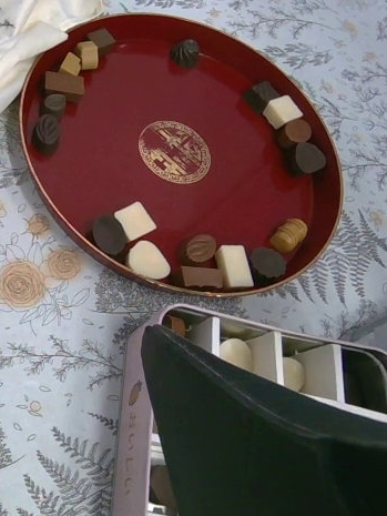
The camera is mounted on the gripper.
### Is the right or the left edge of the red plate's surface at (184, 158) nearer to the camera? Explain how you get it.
Normal (right, down, forward): (0.46, -0.40, -0.79)
Result: Left.

